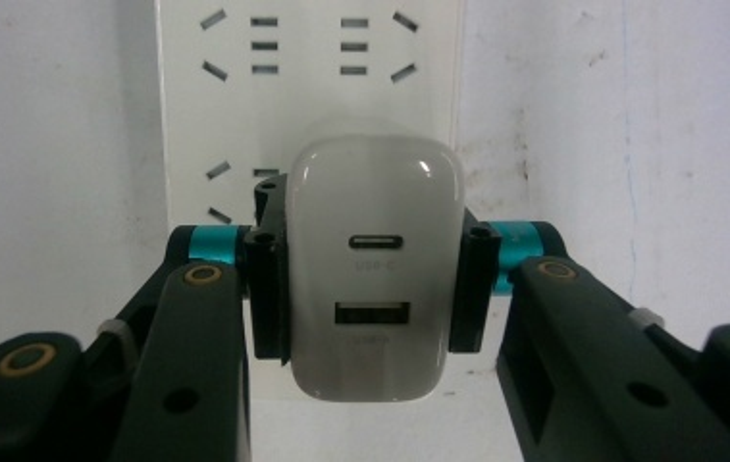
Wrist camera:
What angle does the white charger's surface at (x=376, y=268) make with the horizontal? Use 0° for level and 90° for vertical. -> 5°.
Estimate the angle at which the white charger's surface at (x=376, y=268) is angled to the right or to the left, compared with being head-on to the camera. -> To the right by 8°.
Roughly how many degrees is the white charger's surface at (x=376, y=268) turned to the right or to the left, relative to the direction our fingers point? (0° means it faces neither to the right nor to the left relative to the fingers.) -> 0°.
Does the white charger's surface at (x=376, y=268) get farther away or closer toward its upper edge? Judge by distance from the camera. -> Closer.
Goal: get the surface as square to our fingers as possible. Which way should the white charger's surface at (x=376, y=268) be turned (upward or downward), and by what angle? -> Turn it downward by 2°.
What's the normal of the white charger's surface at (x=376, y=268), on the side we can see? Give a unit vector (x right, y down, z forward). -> x=0.11, y=0.28, z=-0.95
